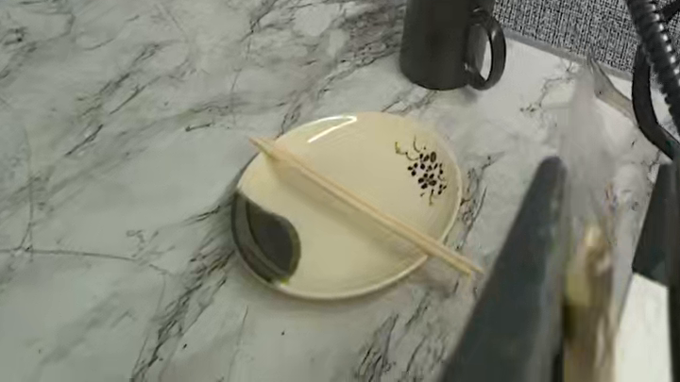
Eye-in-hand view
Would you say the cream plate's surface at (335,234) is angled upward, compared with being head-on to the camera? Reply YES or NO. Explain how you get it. Normal (right, down, forward): (0.07, -0.69, -0.72)
Result: YES
